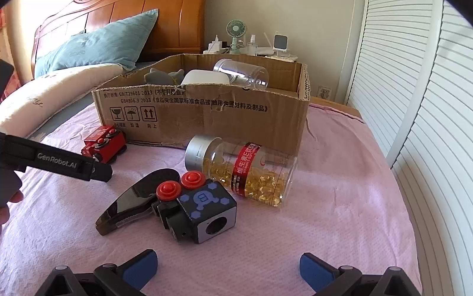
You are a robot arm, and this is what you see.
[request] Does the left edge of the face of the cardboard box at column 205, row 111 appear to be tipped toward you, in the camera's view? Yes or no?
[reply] no
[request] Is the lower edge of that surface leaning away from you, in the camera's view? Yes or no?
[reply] yes
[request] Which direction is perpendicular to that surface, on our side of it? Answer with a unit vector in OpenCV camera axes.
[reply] [-0.24, 0.51, -0.82]
